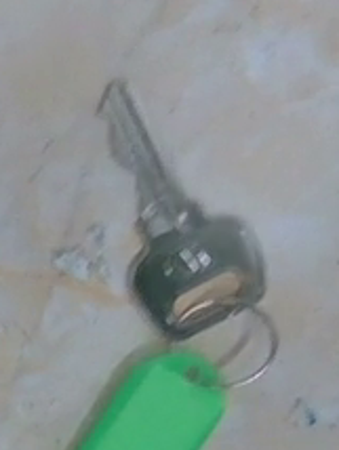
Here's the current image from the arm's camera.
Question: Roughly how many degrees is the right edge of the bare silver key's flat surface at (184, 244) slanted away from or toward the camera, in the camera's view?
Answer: 27 degrees away from the camera

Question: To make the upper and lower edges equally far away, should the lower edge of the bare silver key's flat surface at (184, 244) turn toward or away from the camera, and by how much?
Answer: turn it 2 degrees toward the camera

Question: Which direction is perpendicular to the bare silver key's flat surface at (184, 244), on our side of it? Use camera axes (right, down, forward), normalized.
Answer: (0.44, 0.02, -0.90)

